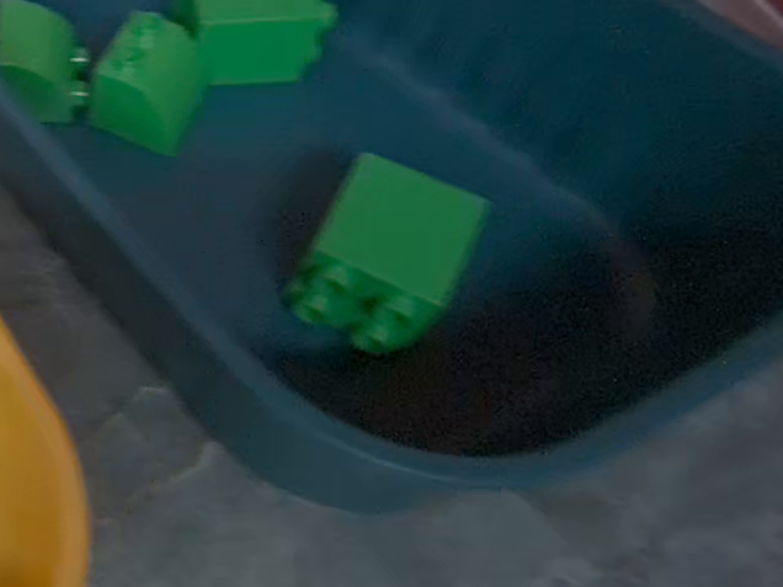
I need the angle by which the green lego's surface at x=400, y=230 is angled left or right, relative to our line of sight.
Right by 24 degrees

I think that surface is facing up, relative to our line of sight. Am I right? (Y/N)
Y

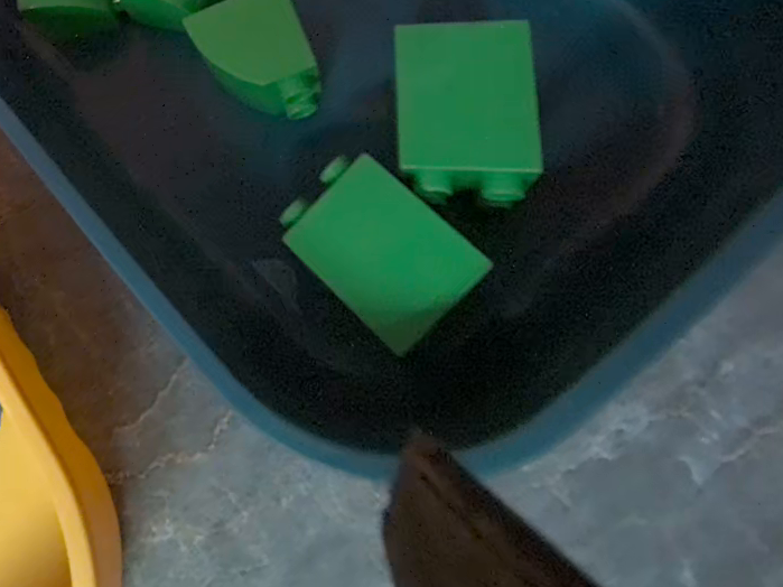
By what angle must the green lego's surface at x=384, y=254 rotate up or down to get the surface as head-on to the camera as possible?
Turn it down by 7 degrees

